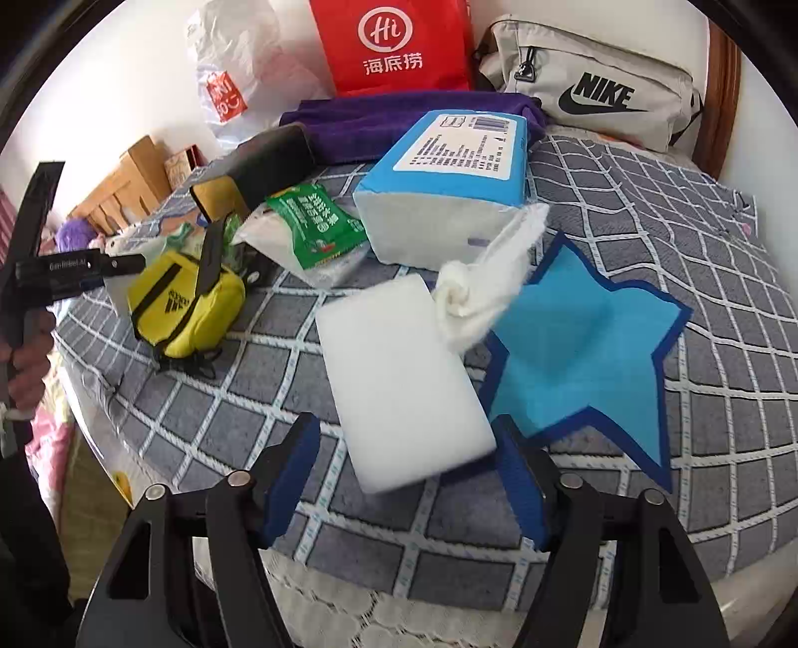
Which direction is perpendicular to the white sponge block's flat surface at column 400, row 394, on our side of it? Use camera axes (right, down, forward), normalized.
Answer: x=-0.10, y=-0.44, z=-0.89
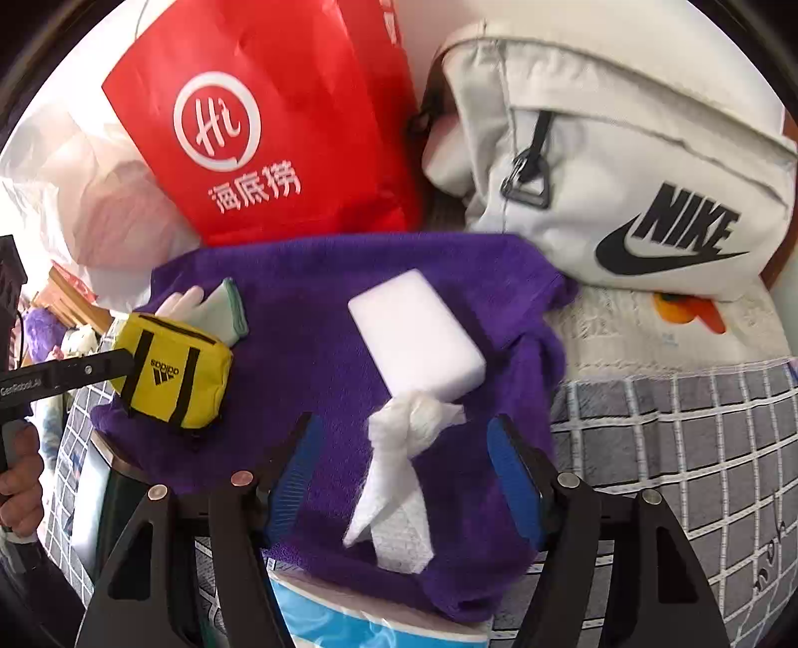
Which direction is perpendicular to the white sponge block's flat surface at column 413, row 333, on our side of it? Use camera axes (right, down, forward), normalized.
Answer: x=-0.25, y=-0.57, z=-0.79
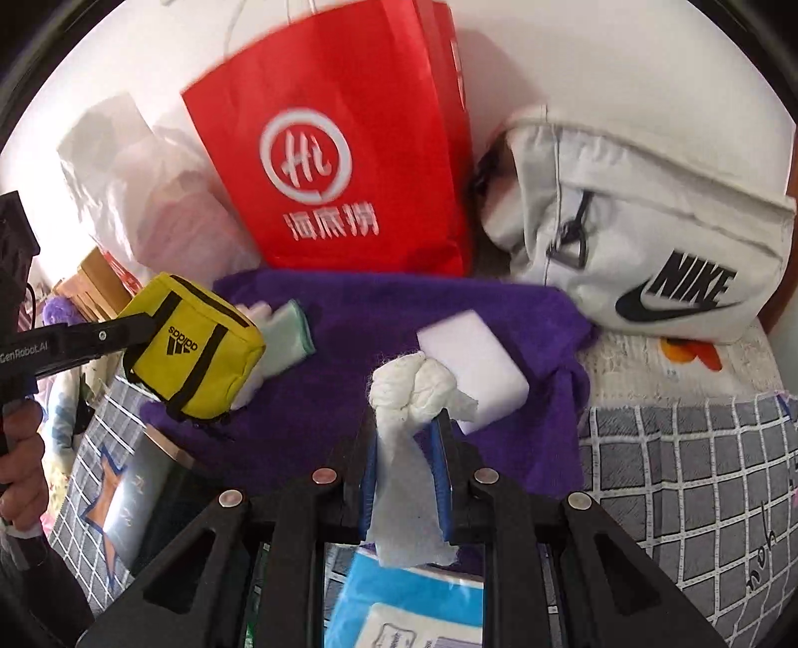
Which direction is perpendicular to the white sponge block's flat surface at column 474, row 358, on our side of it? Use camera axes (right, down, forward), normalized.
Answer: x=-0.24, y=-0.65, z=-0.72
